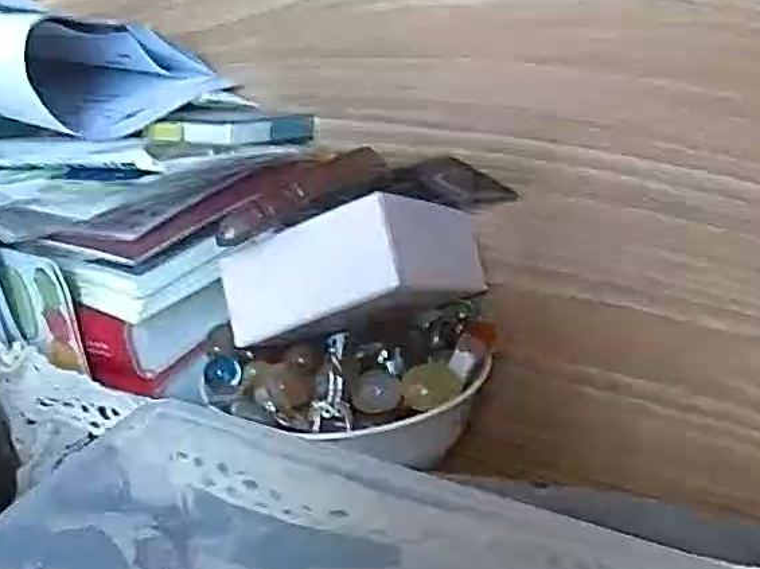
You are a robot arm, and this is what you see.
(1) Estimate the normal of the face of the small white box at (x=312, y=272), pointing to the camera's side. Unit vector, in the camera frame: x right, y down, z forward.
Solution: x=-0.48, y=0.10, z=-0.87
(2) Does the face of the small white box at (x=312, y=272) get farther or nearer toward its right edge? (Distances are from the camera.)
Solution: nearer
